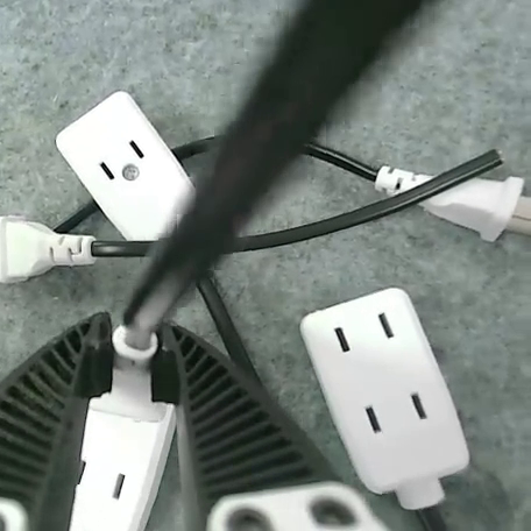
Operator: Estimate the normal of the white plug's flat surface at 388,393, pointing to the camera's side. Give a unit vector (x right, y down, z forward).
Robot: x=0.01, y=-0.13, z=-0.99
